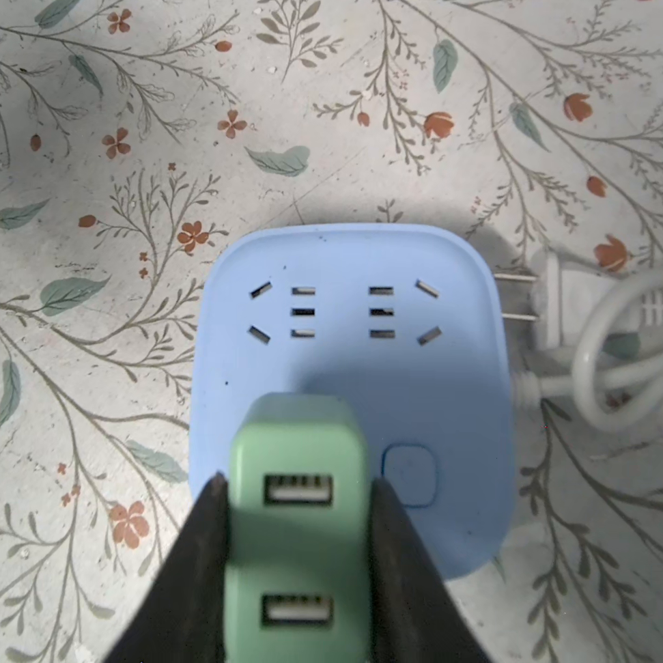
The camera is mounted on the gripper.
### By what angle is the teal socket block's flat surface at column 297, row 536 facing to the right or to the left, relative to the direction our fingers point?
left by 3 deg

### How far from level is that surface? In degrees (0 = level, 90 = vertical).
9 deg

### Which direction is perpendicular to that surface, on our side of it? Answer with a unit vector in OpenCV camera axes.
[0.03, 0.00, -1.00]

